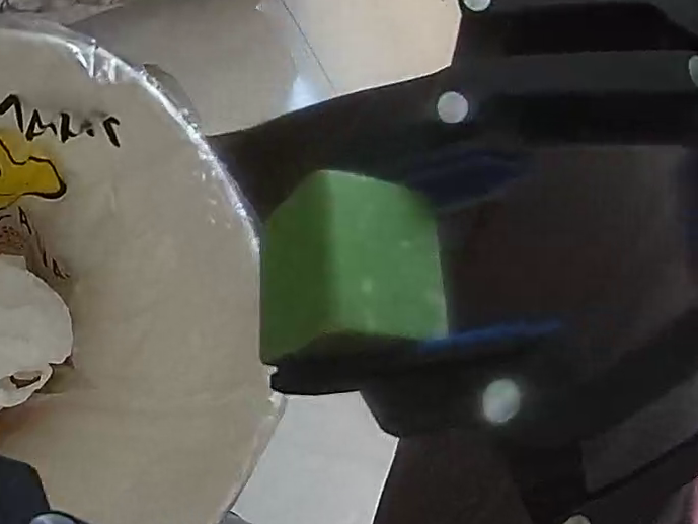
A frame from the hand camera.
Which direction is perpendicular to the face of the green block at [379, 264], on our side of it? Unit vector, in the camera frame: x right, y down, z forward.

[0.55, -0.38, -0.75]

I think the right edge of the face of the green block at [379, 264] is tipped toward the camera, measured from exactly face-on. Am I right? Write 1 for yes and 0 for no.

0

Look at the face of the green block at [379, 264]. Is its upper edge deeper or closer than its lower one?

deeper

